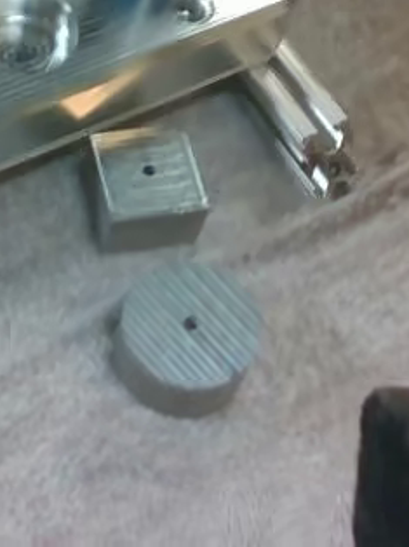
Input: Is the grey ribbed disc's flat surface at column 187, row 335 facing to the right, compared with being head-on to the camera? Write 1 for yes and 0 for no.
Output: 1
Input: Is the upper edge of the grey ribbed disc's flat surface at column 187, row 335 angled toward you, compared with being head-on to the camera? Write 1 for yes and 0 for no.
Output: 0
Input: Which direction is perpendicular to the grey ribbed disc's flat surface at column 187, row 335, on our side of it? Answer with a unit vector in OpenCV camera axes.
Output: x=0.18, y=-0.47, z=-0.87
